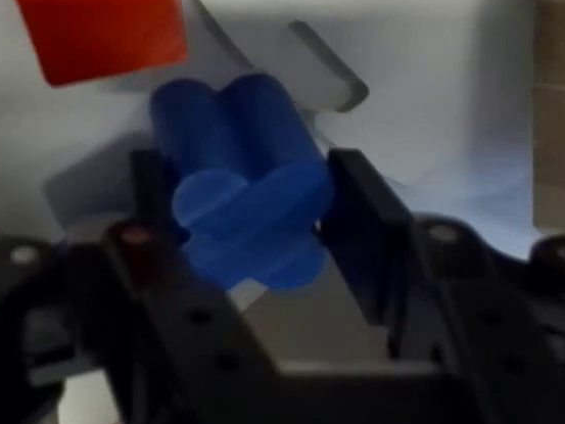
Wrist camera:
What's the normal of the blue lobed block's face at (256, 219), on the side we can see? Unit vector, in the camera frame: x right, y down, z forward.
[0.32, 0.56, -0.76]
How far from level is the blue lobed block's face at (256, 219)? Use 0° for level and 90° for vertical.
4°
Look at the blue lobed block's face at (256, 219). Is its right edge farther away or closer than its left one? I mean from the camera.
farther away
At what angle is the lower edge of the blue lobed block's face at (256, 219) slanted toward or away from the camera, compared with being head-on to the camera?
away by 36°
